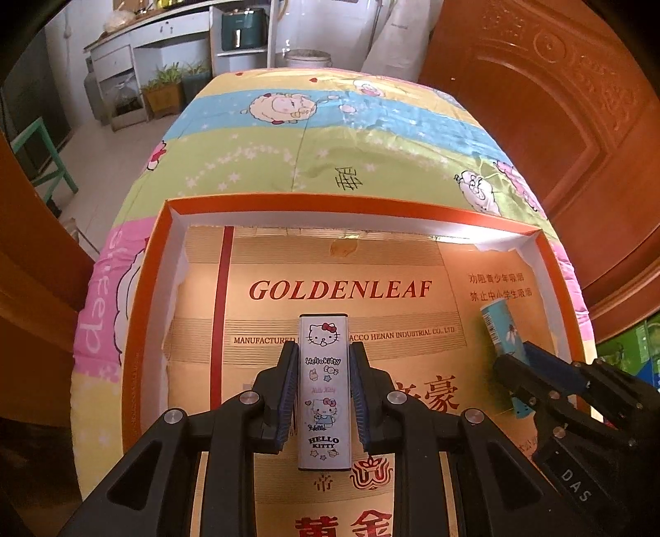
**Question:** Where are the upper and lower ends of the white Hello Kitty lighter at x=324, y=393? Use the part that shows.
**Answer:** x=325, y=313 and x=323, y=471

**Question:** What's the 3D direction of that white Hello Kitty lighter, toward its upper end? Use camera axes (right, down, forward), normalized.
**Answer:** x=0.00, y=-0.86, z=0.50

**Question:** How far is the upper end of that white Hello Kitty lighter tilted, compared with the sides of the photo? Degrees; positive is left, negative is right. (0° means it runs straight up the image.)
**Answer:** -1

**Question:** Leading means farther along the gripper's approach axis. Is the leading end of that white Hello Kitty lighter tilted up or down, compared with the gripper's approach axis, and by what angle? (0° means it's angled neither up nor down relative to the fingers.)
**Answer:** up by 48 degrees

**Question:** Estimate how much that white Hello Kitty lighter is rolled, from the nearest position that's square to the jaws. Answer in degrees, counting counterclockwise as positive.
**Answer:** -1

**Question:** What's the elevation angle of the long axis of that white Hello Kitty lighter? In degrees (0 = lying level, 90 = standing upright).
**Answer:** 0 degrees

